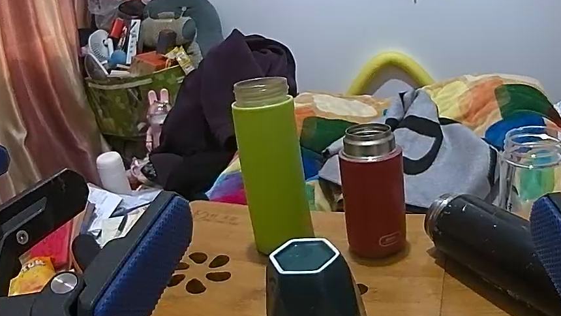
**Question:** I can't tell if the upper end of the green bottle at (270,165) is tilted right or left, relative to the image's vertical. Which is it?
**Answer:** Left

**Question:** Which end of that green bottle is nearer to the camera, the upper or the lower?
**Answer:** Upper

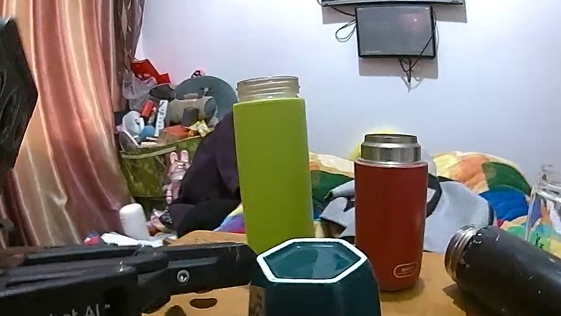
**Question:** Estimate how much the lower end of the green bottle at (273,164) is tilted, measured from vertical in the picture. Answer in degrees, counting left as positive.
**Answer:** -3

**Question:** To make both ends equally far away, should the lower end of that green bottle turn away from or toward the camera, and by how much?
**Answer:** Turn it toward the camera by 9 degrees

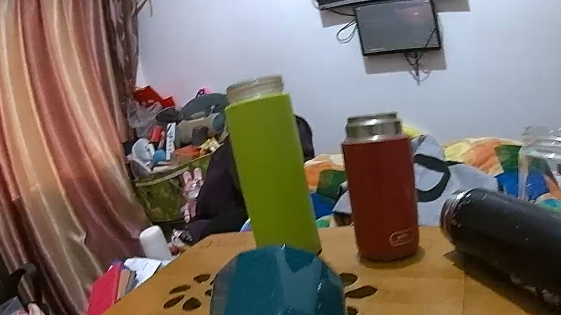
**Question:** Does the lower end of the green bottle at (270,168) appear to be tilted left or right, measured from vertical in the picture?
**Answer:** Right

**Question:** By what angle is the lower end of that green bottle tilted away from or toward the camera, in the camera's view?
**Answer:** Away by 7 degrees

